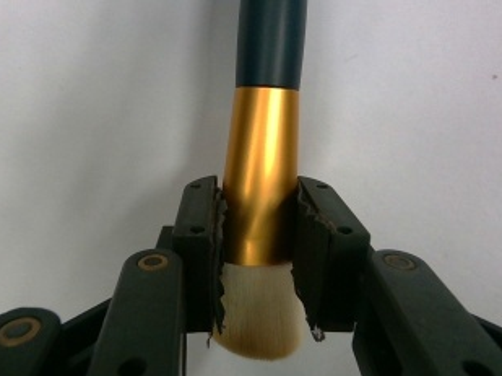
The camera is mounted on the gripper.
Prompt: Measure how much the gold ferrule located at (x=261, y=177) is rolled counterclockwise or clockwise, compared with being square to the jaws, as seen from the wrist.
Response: 2 degrees clockwise

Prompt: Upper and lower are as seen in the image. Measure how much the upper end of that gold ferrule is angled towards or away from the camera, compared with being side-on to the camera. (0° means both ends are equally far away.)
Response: 1 degree towards the camera

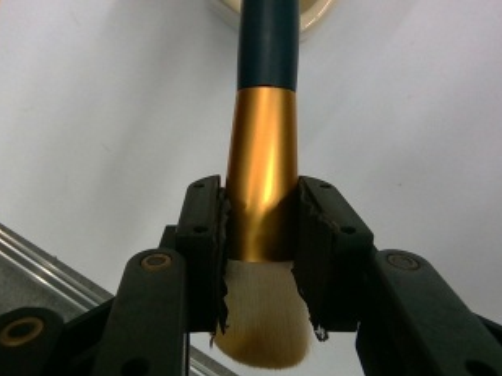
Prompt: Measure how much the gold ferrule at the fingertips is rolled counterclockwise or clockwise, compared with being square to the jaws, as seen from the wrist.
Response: 2 degrees clockwise

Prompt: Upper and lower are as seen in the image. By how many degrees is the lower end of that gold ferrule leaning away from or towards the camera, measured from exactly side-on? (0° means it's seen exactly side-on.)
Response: 6 degrees towards the camera

